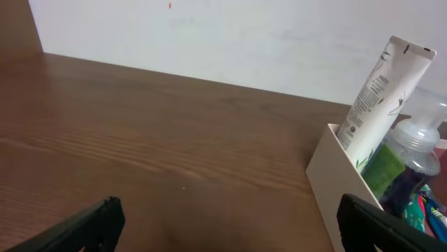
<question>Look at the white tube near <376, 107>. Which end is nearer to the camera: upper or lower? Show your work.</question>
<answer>Ends: upper <414, 40>; lower <344, 164>
Axis, lower to upper (right, down, forward): (0.21, -0.87, -0.44)
Result: Upper</answer>
